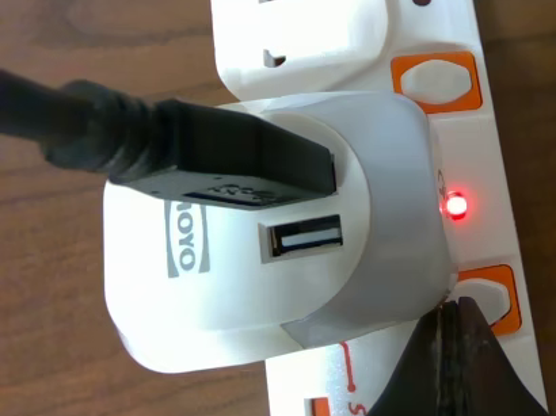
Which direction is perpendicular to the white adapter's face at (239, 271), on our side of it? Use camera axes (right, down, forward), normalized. [-0.47, -0.07, -0.88]
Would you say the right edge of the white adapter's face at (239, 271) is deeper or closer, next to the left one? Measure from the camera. Closer
